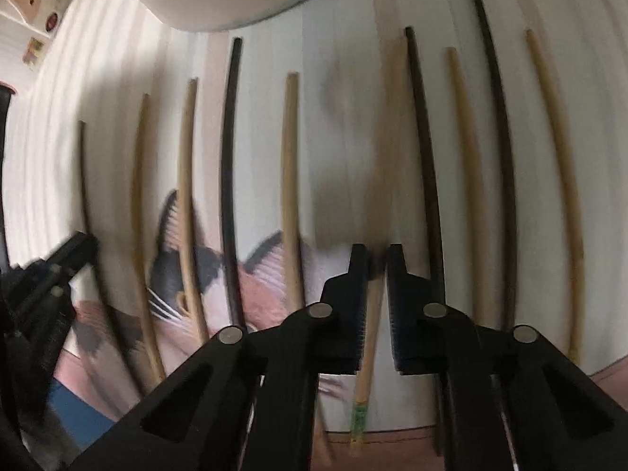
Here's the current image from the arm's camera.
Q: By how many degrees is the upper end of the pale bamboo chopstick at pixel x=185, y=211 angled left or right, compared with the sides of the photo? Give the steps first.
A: Ends: upper x=194, y=77; lower x=202, y=345
Result: 2° left
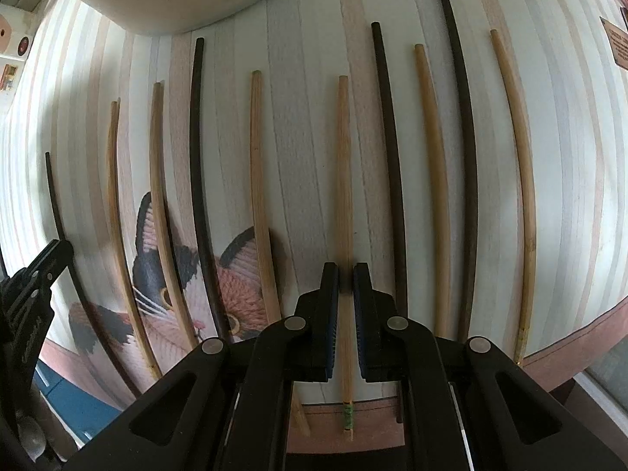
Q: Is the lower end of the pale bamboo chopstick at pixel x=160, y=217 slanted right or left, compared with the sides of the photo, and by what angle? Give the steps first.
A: Ends: lower x=193, y=349; upper x=159, y=82
Result: 7° right
